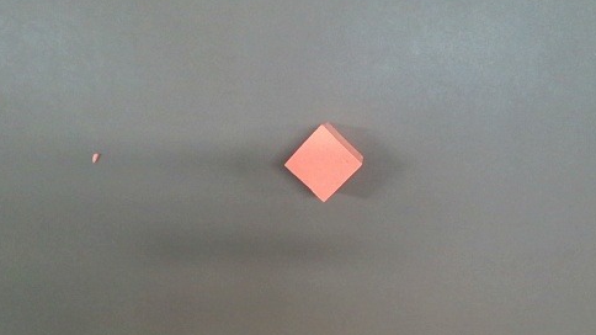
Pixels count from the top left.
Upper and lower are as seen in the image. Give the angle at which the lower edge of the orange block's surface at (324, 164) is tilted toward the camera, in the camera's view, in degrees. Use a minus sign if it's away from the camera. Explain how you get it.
Normal (right, down, forward): [-0.17, 0.14, -0.98]
Result: -8
